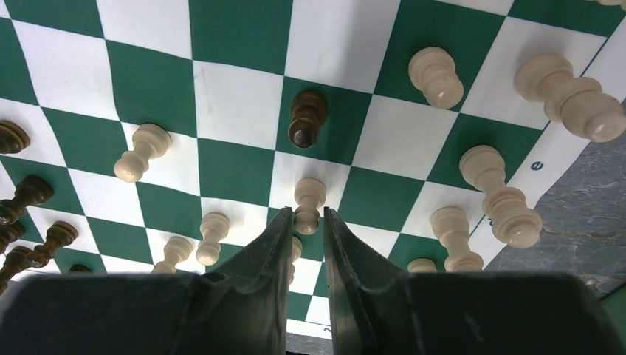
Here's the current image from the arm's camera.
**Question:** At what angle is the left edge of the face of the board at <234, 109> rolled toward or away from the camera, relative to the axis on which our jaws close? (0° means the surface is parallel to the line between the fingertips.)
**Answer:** Away from the camera by 6°

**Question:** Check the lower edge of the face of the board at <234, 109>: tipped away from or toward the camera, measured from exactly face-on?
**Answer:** Away from the camera

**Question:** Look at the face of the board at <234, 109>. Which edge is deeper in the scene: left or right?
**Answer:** The left edge

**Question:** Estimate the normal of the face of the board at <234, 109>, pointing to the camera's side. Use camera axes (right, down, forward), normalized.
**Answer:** x=-0.09, y=0.60, z=-0.80

